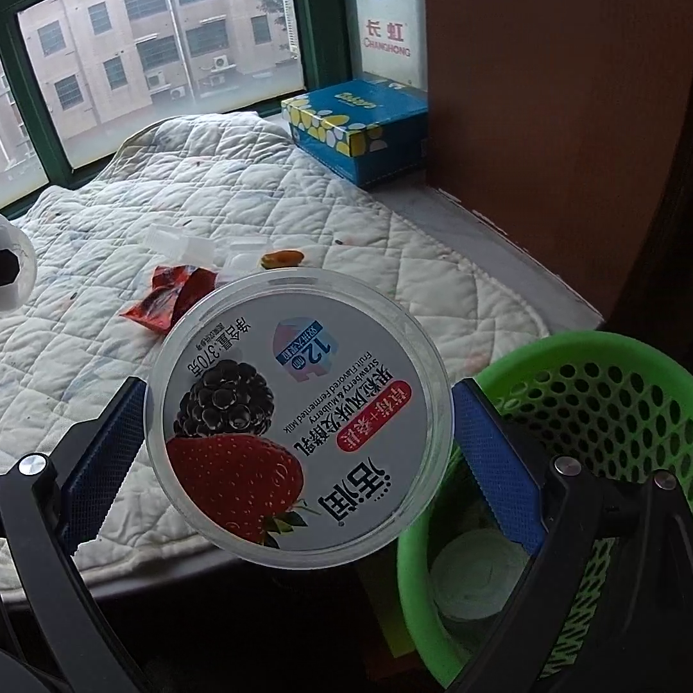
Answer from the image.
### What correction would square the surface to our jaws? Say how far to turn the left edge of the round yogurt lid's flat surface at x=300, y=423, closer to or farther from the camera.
Turn it closer to the camera by 1 degree.

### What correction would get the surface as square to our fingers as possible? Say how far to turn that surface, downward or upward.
Turn it down by 36 degrees.

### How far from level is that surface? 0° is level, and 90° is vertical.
27 degrees.

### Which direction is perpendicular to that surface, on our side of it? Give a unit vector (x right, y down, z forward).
[0.10, -0.19, -0.98]

